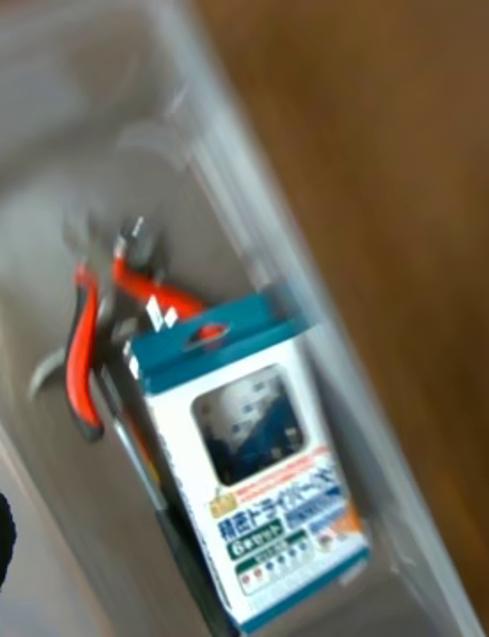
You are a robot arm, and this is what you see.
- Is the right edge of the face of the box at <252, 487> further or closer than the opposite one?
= further
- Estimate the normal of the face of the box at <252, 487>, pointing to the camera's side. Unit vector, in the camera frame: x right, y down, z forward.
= x=0.35, y=-0.02, z=-0.94
